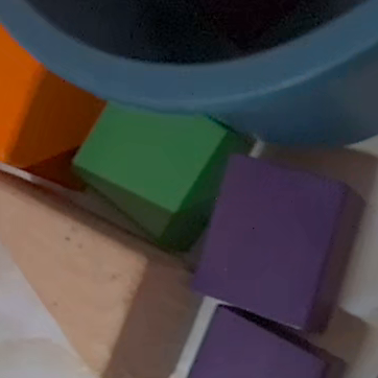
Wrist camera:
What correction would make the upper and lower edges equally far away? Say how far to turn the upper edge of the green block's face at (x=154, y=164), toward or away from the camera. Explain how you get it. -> Normal (right, down, forward): (-0.46, -0.21, -0.86)
Result: turn it toward the camera by 16 degrees
